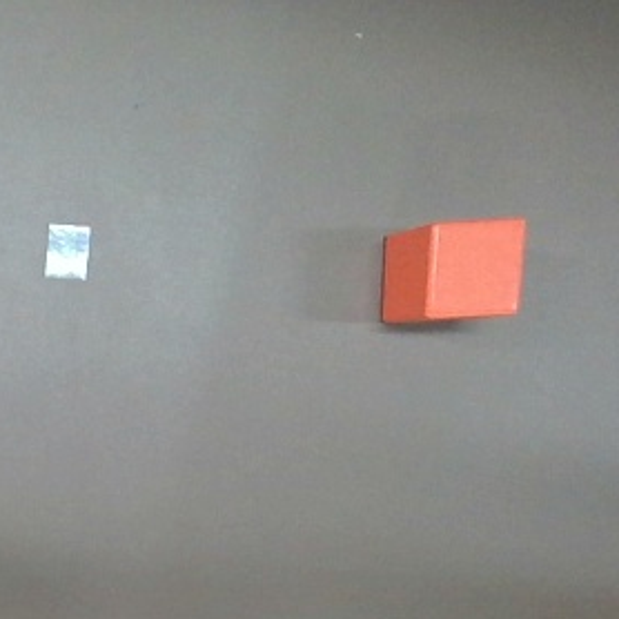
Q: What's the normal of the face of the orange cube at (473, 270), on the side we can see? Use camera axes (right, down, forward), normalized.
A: (0.40, -0.02, -0.92)
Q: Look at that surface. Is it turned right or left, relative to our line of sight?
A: Right.
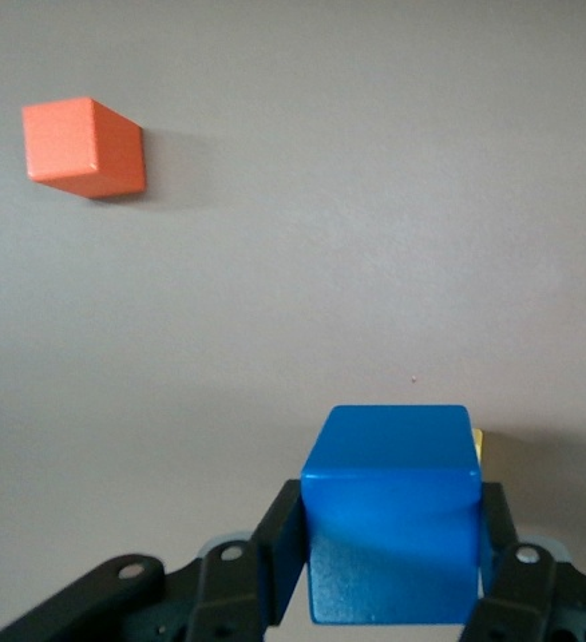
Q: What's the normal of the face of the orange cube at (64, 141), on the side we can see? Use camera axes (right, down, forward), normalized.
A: (-0.33, 0.00, -0.95)
